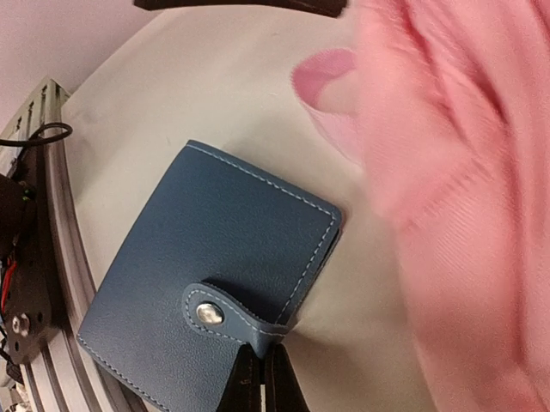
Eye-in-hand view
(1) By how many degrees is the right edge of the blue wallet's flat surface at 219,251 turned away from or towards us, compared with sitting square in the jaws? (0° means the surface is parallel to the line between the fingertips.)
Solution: towards by 8°
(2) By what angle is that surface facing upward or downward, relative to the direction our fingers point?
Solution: up by 41°
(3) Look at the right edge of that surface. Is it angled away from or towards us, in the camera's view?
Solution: towards
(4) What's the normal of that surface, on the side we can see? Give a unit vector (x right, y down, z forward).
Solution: x=-0.12, y=-0.26, z=-0.96
